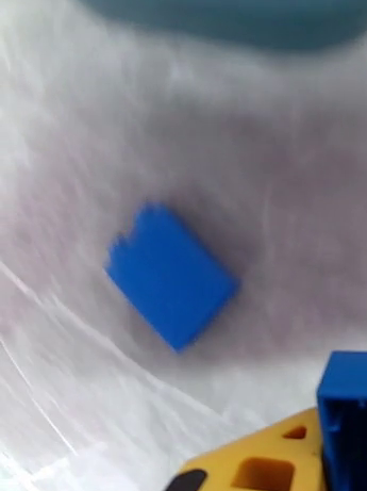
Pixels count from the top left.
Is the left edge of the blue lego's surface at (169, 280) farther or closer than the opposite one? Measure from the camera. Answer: Farther.
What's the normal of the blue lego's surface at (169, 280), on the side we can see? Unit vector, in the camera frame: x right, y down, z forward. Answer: x=-0.30, y=-0.02, z=-0.95
